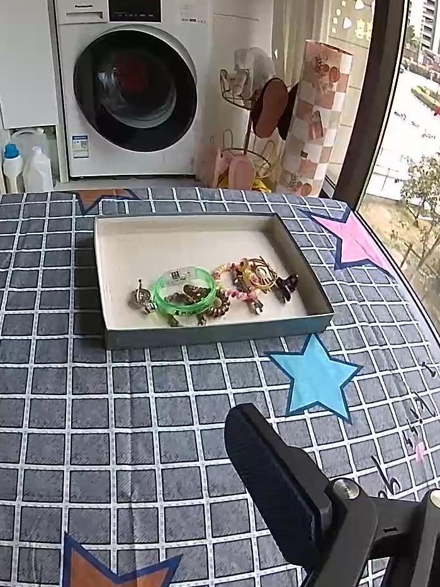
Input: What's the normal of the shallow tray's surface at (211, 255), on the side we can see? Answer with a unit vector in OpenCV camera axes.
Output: [0.20, -0.69, -0.69]
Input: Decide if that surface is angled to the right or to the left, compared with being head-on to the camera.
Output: Right.
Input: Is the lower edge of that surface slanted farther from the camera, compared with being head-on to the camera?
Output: No.
